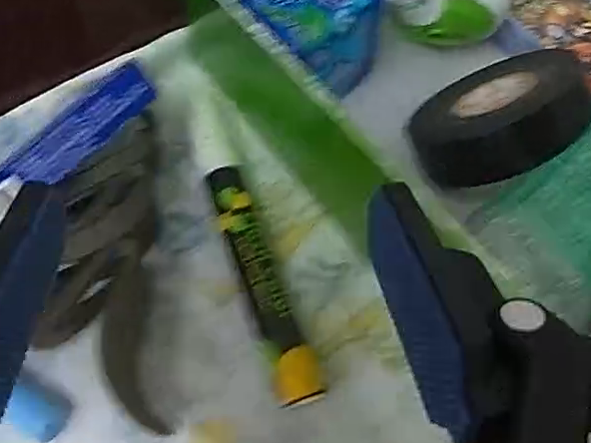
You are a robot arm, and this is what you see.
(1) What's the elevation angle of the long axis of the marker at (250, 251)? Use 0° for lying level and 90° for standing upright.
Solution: 0 degrees
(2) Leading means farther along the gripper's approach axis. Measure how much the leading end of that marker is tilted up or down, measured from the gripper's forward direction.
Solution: 30 degrees up
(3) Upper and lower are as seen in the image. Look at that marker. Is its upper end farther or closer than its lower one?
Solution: Farther
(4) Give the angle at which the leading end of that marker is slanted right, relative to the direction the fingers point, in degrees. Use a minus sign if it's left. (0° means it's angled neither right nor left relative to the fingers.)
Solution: -19
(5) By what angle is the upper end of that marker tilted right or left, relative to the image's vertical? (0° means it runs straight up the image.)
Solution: 20 degrees left
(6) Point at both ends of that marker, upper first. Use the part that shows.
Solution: (195, 97) and (306, 403)
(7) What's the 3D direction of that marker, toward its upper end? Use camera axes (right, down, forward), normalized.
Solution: x=-0.35, y=-0.84, z=0.41
